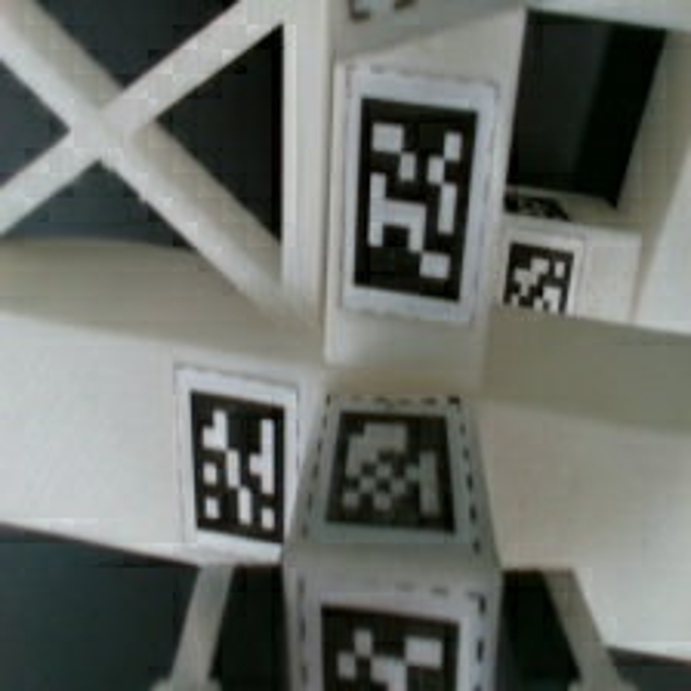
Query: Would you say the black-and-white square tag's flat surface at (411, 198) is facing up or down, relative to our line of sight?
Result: Down.
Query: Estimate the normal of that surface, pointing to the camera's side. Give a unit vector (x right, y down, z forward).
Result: [-0.10, 0.41, -0.91]
